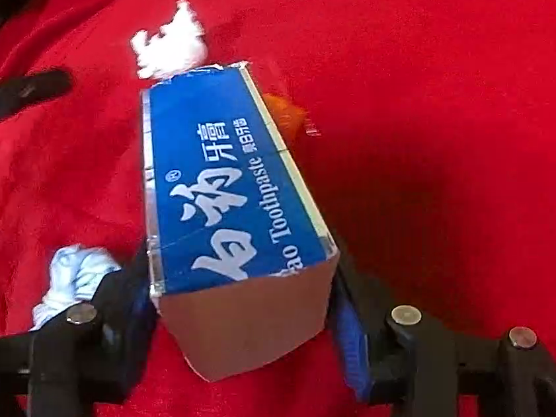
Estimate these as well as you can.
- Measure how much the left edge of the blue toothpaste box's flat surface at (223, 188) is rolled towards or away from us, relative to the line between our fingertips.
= 6° away from us.
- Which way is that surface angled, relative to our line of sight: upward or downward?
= Upward.
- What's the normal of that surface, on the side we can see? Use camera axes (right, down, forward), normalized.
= [-0.03, -0.68, -0.73]
